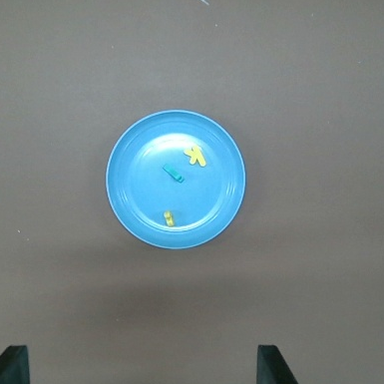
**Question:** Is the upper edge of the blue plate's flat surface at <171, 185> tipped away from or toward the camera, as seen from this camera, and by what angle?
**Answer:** 4° toward

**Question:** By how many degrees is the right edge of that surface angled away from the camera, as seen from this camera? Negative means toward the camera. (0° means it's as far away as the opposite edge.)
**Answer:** 1

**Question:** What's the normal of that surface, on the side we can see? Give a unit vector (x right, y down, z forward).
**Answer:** [0.07, 0.09, -0.99]

